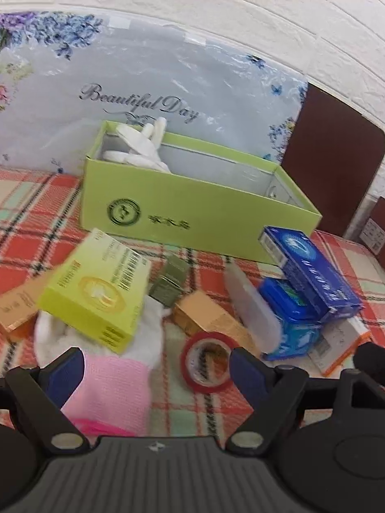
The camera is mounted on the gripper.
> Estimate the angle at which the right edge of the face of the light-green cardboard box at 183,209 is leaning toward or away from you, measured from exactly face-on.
Away from me by 6°.
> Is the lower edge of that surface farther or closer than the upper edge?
Farther.
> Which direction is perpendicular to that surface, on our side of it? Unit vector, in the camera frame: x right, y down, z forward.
(0.11, 0.65, -0.75)
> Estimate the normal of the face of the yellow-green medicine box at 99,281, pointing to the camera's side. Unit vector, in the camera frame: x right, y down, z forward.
(0.59, -0.75, -0.31)
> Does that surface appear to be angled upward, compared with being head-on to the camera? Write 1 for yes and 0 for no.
1
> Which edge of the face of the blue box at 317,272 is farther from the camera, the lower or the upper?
The upper edge.
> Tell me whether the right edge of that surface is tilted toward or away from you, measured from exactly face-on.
Away from me.
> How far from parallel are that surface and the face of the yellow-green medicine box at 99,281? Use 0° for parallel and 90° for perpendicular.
21°.
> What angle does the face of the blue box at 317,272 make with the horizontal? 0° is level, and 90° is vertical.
2°.
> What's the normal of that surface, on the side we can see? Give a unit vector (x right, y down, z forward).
(0.31, -0.77, -0.56)
